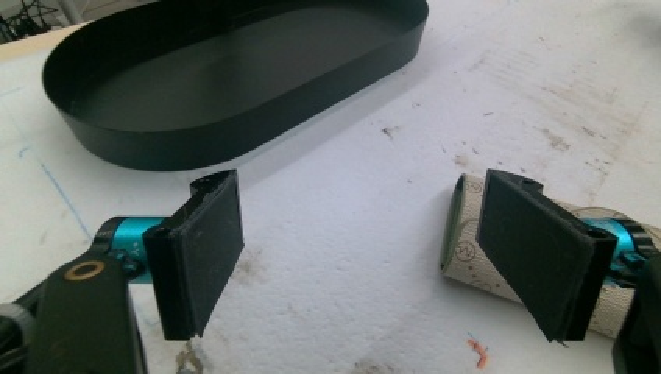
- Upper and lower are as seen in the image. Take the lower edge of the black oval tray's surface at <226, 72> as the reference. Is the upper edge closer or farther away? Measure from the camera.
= farther away
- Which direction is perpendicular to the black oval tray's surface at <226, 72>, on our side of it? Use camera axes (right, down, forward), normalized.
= [0.08, -0.62, -0.78]
